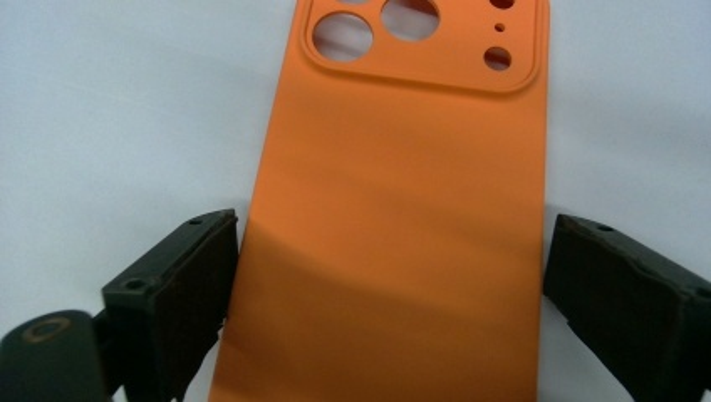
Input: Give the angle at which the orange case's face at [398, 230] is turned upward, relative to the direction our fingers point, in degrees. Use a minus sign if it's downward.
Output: 31
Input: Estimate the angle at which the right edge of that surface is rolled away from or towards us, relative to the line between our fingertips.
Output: 1° towards us
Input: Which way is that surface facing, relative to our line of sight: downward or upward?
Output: Upward
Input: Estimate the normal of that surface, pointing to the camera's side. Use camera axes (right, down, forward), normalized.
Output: x=-0.01, y=-0.23, z=-0.97
